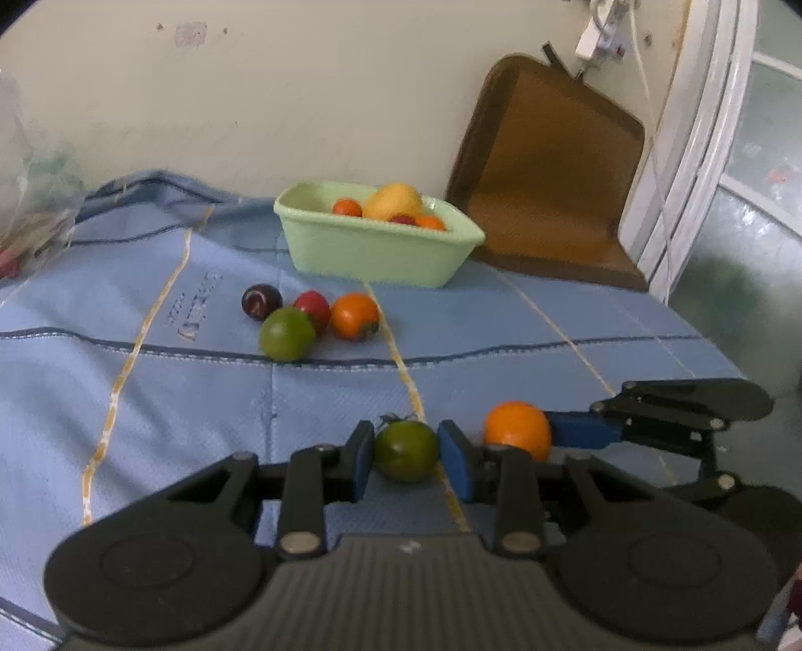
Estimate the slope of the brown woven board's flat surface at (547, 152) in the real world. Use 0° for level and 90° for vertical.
87 deg
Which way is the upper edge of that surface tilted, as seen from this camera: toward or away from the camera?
Toward
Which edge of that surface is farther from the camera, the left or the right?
Right
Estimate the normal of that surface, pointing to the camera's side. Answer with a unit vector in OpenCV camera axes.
[0.35, 0.60, -0.72]
